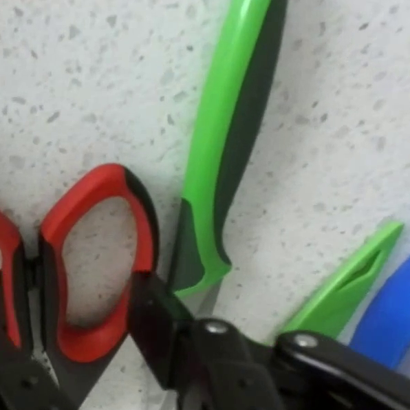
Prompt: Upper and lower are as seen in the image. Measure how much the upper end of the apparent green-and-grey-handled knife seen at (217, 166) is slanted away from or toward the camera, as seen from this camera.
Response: Toward by 21°.

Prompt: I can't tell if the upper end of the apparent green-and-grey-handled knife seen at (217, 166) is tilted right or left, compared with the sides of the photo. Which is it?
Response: Right.

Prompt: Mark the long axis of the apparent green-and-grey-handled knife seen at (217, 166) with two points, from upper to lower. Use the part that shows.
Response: (258, 0) and (182, 310)

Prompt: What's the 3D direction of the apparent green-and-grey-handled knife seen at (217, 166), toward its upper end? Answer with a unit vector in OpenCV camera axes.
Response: [0.18, -0.90, -0.40]

